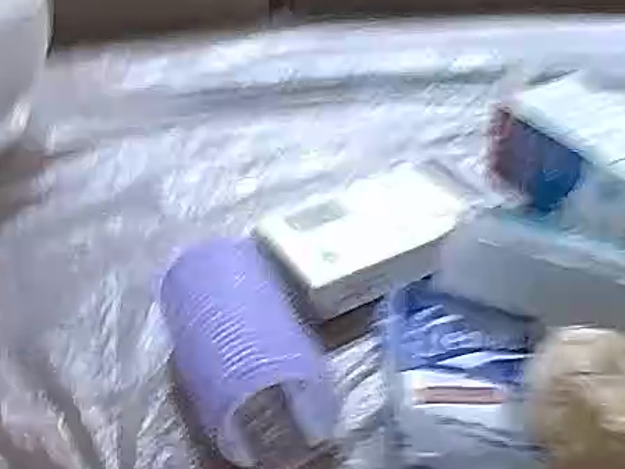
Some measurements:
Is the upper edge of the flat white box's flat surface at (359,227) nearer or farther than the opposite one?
farther
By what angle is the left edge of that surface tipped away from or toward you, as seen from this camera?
away from me by 1 degree
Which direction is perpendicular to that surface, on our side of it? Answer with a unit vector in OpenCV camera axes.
x=-0.05, y=-0.81, z=-0.58
